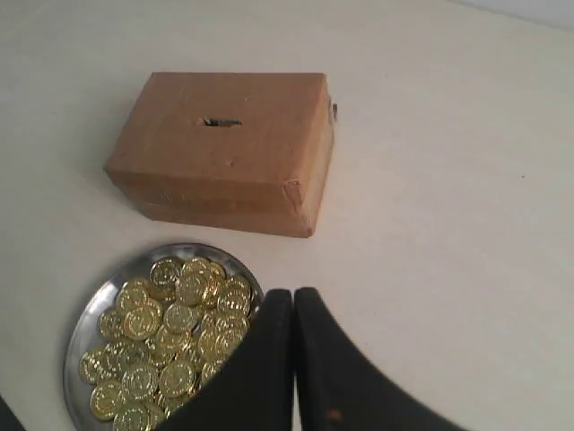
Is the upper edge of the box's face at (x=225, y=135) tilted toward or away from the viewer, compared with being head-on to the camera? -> away from the viewer
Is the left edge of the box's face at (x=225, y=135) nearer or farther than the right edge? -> farther
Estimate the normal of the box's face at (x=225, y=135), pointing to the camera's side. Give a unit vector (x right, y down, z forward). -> (-0.22, -0.48, -0.85)
